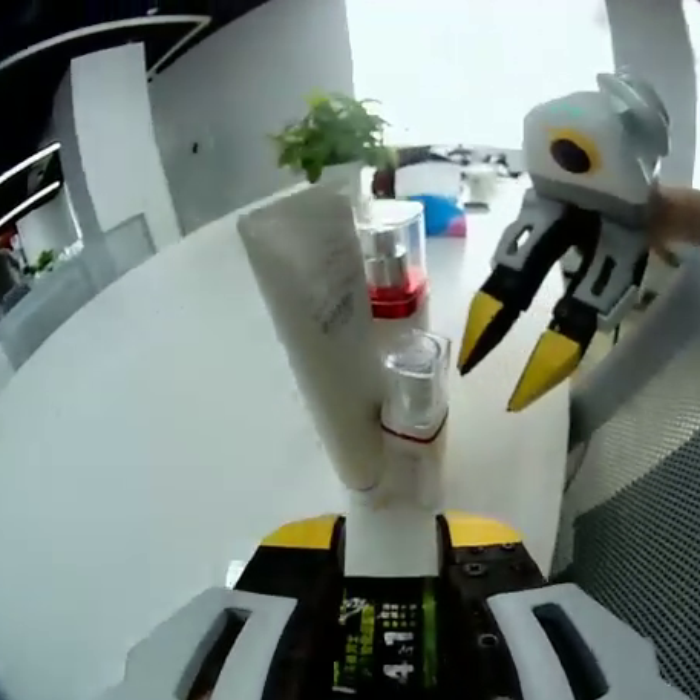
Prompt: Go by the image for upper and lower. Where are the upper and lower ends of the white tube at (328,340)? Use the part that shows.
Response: (295,191) and (368,488)

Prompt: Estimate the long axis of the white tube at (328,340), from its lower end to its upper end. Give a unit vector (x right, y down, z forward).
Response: [-0.17, -0.81, -0.56]

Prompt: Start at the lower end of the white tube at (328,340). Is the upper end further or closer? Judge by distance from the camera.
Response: closer

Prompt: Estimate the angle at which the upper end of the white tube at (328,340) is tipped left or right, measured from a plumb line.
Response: 0°

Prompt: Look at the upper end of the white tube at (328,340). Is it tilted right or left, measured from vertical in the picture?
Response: left

